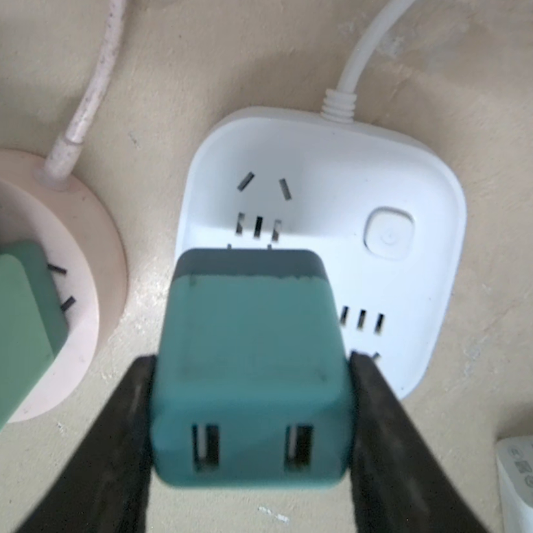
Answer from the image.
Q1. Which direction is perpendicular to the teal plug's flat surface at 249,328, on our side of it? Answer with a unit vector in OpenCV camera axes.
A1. (0.00, -0.74, -0.67)

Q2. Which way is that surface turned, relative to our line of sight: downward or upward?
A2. Up

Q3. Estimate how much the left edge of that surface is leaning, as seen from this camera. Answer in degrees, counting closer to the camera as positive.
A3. -2

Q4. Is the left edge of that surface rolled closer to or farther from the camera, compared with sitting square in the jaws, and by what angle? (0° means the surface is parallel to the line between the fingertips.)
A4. 1° farther

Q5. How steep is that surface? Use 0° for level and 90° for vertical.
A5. 75°

